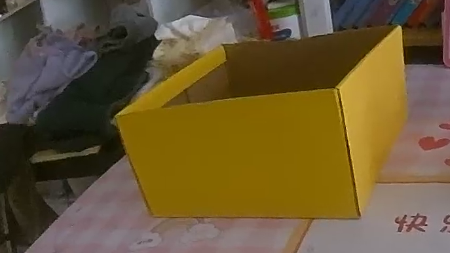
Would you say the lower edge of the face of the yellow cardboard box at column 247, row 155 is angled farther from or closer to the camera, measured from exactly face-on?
farther from the camera
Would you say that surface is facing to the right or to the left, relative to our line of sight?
to the left
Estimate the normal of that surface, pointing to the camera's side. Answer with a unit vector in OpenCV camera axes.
x=-0.47, y=0.43, z=-0.77
